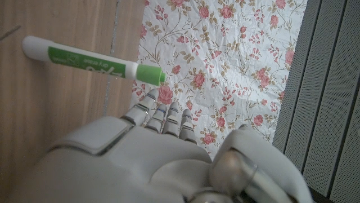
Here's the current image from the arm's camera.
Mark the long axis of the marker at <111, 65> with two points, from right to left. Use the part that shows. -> <165, 77> and <22, 45>
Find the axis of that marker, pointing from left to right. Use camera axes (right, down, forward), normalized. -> x=0.97, y=0.17, z=0.18
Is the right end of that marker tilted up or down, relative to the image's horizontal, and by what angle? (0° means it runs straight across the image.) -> 13° down
